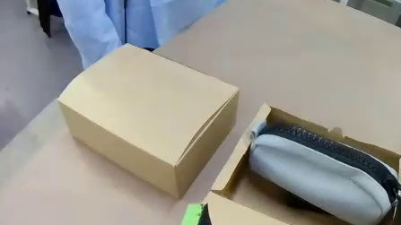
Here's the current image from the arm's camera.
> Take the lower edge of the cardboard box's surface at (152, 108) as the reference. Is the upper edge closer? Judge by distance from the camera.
no
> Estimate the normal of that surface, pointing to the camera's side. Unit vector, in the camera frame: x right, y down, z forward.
x=0.09, y=-0.68, z=-0.73
